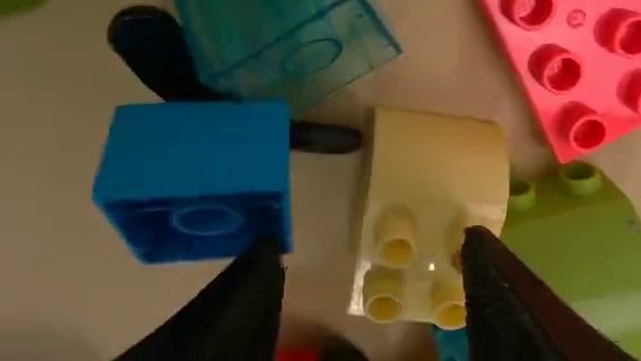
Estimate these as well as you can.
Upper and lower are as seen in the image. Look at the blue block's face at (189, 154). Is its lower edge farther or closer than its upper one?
closer
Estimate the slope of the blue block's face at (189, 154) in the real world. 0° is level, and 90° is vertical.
53 degrees
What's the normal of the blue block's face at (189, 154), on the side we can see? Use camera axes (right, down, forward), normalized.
(-0.03, -0.37, -0.93)
